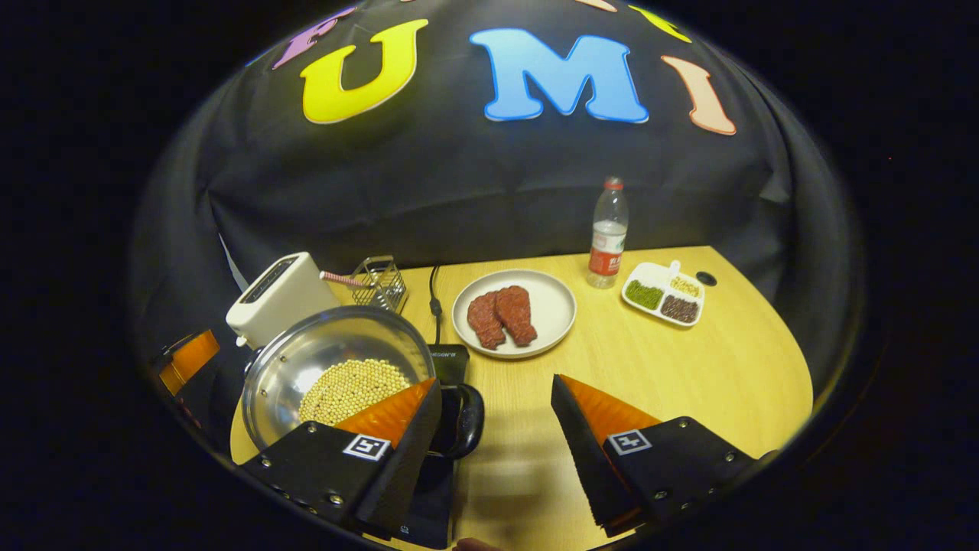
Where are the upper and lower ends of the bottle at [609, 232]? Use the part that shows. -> [614, 177] and [599, 288]
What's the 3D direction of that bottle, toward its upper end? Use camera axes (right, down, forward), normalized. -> x=-0.04, y=-0.89, z=-0.45
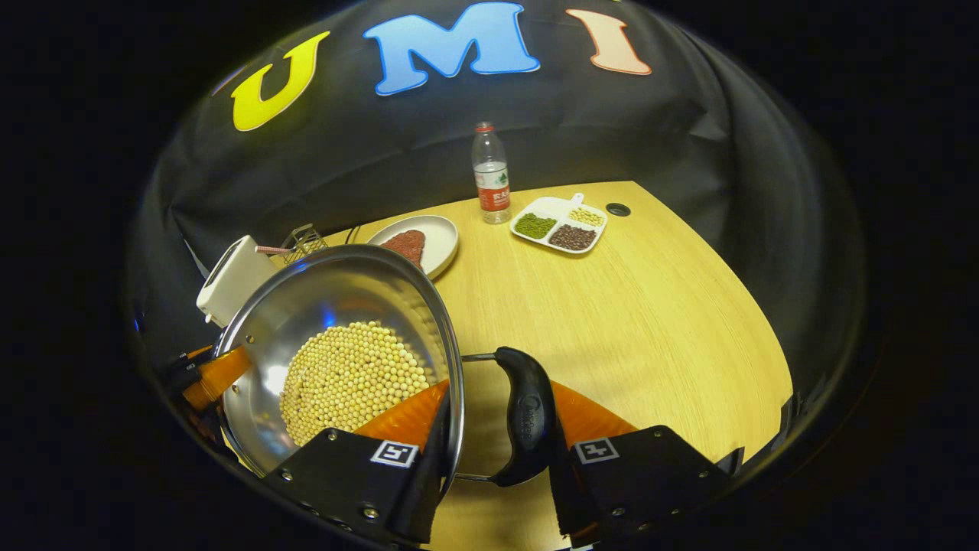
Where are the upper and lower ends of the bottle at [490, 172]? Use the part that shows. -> [482, 122] and [498, 223]
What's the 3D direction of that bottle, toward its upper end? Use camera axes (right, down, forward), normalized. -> x=-0.13, y=-0.78, z=-0.61
